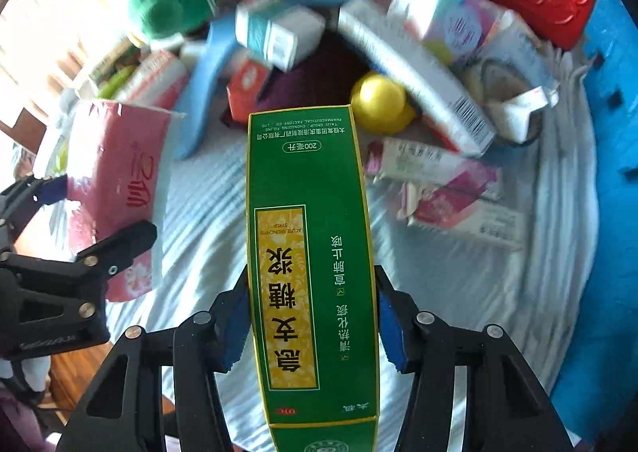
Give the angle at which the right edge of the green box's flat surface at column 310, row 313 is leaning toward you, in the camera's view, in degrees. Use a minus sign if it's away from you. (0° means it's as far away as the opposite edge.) 2
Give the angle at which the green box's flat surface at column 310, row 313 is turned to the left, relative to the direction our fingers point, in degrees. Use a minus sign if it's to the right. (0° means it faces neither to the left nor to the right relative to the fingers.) 1
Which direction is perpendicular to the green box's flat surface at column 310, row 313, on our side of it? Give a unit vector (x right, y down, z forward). [-0.01, -0.20, -0.98]
